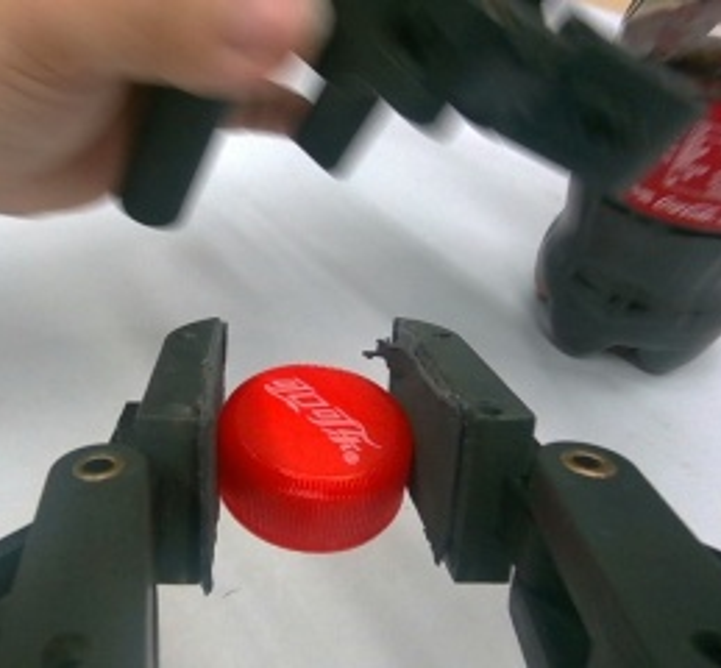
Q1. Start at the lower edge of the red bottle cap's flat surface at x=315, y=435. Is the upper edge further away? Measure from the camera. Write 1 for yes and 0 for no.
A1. 1

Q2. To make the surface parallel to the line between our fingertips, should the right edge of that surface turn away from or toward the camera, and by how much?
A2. turn it 2 degrees toward the camera

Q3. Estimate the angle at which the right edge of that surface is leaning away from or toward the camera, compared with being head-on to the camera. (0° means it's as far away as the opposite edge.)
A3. 9 degrees away

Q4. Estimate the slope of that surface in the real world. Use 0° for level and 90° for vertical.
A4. 14 degrees

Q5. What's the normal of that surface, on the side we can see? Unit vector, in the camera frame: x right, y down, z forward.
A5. [0.14, -0.80, -0.58]

